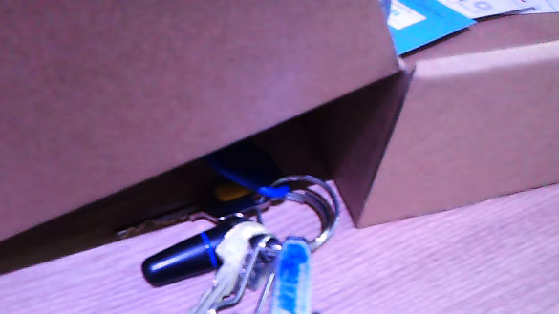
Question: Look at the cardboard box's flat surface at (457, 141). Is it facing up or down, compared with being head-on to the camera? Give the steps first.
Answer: Normal (right, down, forward): (0.28, 0.72, -0.64)
Result: Down

